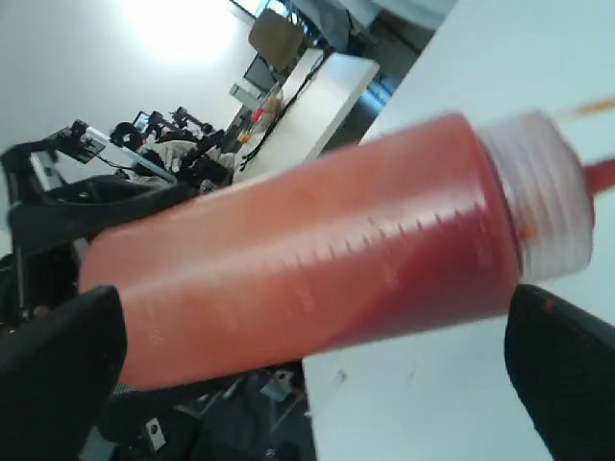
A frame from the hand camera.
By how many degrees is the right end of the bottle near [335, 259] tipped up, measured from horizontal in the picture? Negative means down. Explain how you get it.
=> Ends: right [589, 185]; left [90, 331]
Result: 16
